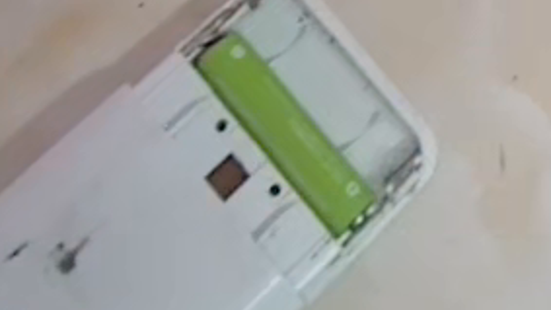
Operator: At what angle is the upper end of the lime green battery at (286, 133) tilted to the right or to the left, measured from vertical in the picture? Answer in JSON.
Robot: {"direction": "left", "degrees": 40}
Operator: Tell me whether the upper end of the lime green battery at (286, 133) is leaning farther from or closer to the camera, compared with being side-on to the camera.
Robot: farther
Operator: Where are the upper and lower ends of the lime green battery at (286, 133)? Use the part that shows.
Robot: (211, 43) and (361, 223)
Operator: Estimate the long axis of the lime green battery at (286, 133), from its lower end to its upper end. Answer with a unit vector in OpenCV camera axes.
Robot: [-0.66, -0.74, 0.15]
